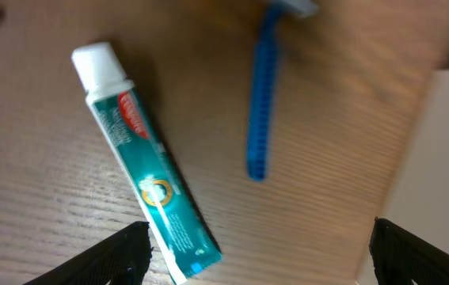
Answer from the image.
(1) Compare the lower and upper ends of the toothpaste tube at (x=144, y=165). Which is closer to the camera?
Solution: upper
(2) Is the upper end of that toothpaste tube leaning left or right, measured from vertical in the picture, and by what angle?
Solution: 27° left
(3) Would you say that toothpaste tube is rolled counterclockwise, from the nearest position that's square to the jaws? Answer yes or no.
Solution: yes
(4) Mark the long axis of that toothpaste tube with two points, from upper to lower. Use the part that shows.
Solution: (x=86, y=46) and (x=199, y=273)
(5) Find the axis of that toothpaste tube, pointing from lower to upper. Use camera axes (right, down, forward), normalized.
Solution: (-0.31, -0.89, -0.33)
